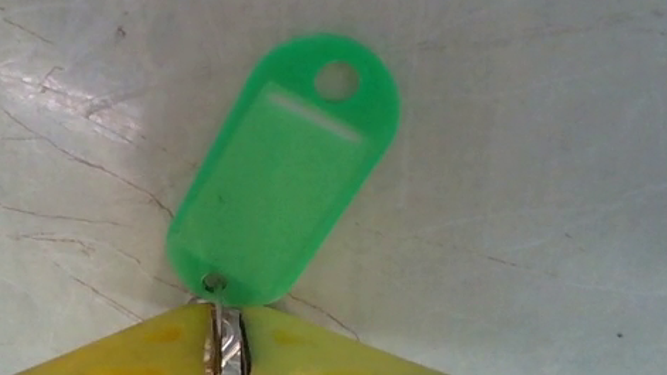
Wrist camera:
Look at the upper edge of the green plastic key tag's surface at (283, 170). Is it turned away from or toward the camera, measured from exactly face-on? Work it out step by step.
Normal (right, down, forward): x=0.05, y=0.50, z=-0.86
Result: Toward
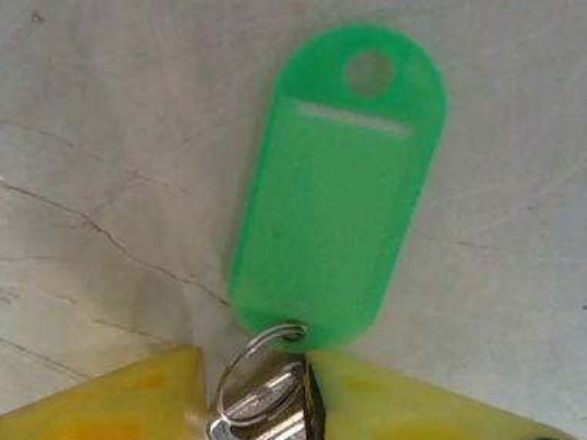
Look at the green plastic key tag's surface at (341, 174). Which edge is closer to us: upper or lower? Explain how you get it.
Normal (right, down, forward): x=0.18, y=0.46, z=-0.87
Result: Upper
